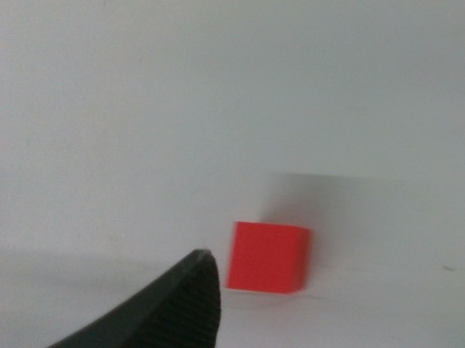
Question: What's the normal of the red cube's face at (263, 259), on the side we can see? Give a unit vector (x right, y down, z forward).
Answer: [-0.20, -0.13, -0.97]

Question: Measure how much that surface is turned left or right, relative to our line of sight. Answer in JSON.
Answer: {"direction": "left", "degrees": 8}

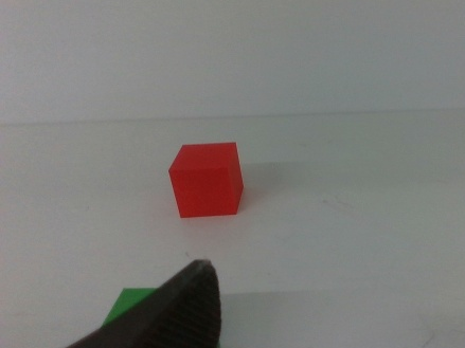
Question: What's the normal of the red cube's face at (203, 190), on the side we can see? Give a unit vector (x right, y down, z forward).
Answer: [-0.11, 0.50, -0.86]

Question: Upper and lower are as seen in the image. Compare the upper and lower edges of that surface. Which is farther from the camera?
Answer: Lower

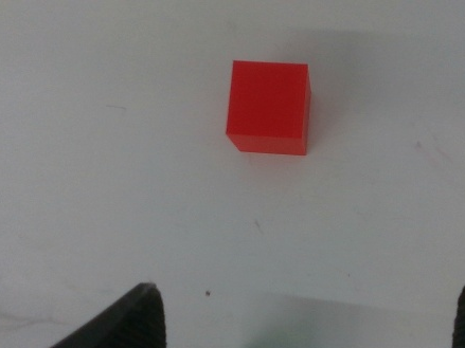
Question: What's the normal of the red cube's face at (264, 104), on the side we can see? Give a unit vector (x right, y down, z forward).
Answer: [-0.18, -0.04, -0.98]

